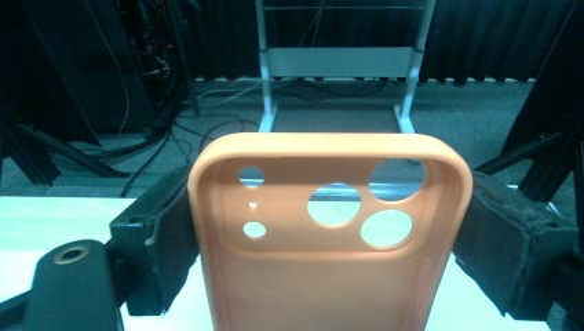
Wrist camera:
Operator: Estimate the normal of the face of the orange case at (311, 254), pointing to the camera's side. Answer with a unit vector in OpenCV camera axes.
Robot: x=-0.01, y=0.36, z=-0.93
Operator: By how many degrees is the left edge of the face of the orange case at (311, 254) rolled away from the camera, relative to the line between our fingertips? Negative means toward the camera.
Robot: 1
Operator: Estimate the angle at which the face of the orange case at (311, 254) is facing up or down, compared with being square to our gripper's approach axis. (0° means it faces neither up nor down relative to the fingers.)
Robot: down by 3 degrees
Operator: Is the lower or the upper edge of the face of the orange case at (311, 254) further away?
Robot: lower
